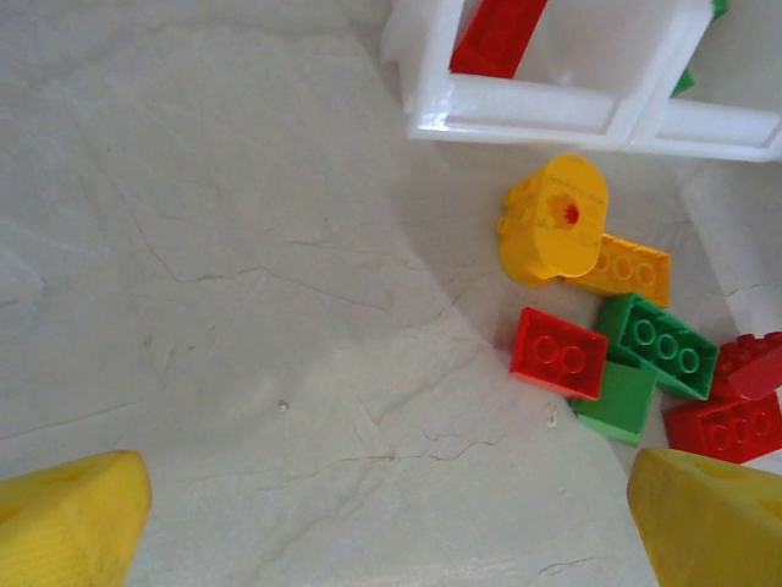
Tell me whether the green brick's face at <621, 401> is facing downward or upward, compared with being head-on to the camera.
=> up
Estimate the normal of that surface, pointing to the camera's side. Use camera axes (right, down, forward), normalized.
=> (-0.41, -0.42, -0.81)
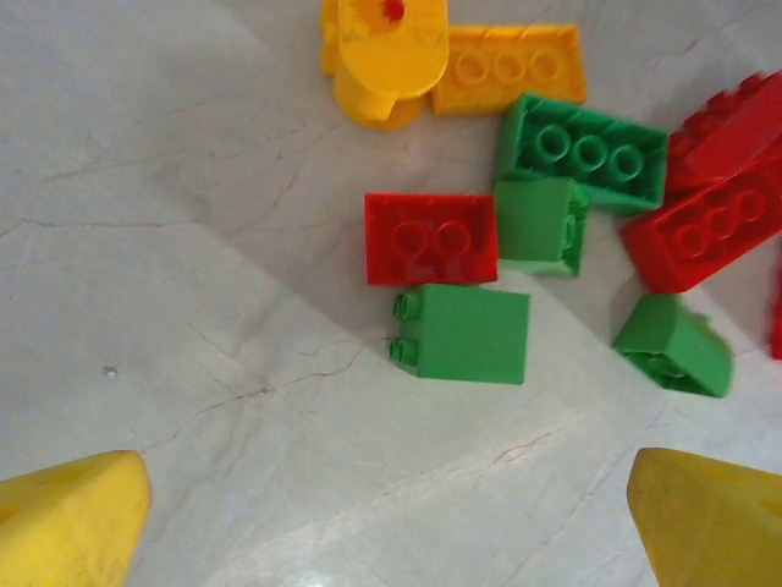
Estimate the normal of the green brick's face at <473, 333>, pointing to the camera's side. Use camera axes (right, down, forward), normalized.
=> (0.19, -0.06, -0.98)
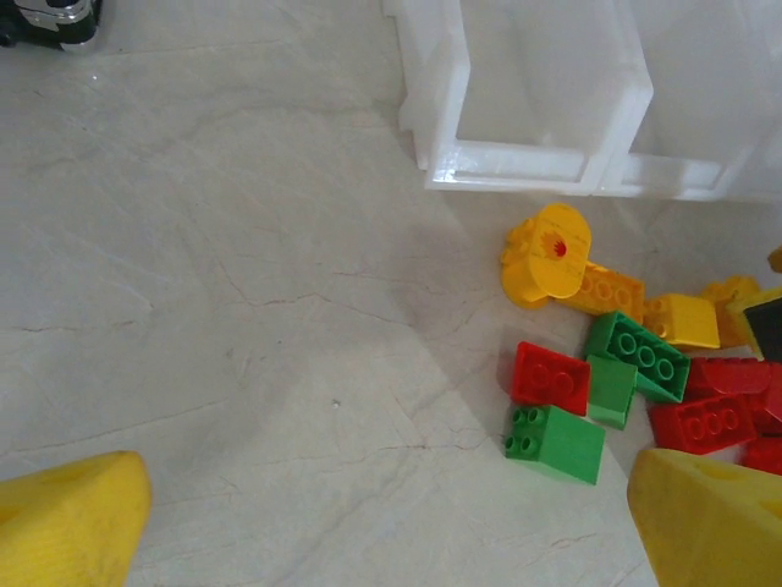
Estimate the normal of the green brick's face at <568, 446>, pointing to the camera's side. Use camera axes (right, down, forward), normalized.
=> (0.31, -0.26, -0.91)
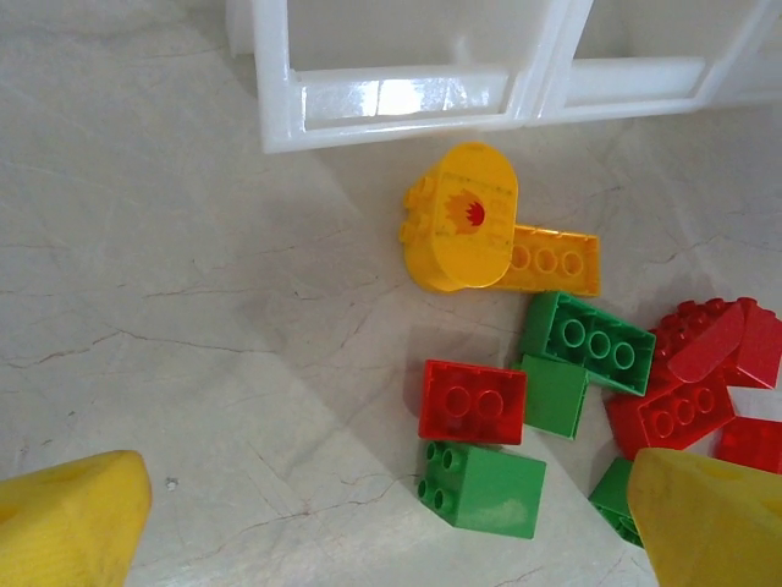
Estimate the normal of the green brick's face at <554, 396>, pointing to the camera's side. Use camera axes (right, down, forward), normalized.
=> (-0.40, -0.30, -0.87)
